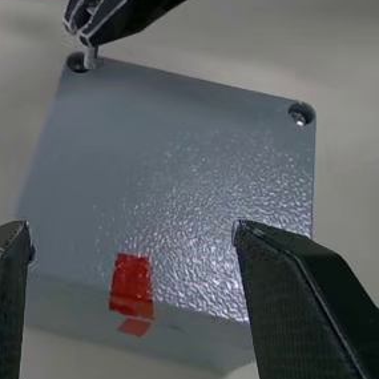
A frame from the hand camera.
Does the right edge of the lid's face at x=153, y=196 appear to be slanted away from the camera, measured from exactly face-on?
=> yes
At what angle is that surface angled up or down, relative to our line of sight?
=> 28° up
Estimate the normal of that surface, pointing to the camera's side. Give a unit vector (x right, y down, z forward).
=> (0.23, -0.47, -0.85)
